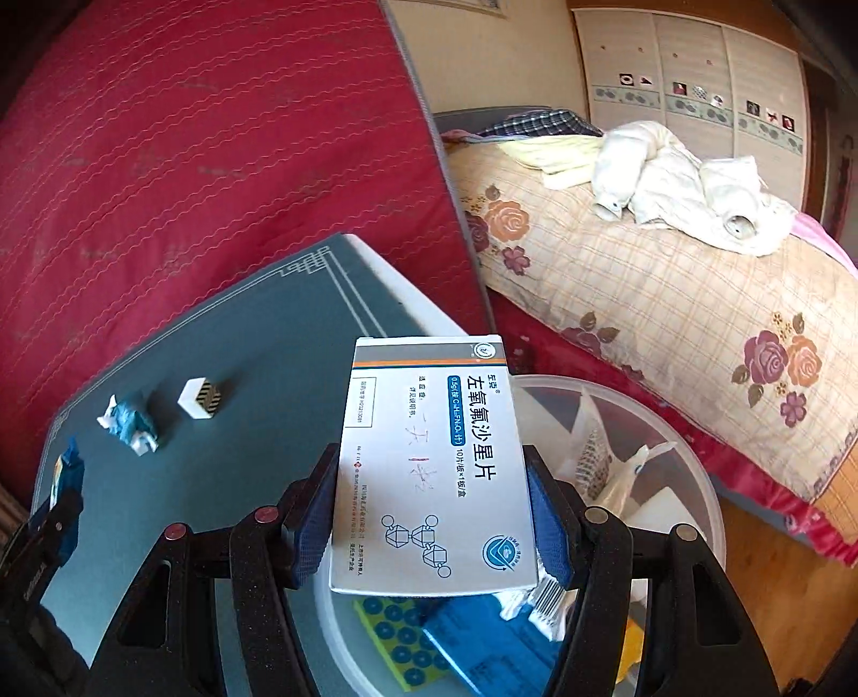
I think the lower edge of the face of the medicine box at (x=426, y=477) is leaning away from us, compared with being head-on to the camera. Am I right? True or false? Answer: false
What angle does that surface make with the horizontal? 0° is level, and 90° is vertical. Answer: 9 degrees
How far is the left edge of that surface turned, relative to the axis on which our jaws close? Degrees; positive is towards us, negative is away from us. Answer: -1
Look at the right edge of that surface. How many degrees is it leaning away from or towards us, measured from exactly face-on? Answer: towards by 1 degree
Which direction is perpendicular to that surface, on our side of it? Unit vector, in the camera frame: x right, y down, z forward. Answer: [-0.02, -0.67, -0.75]
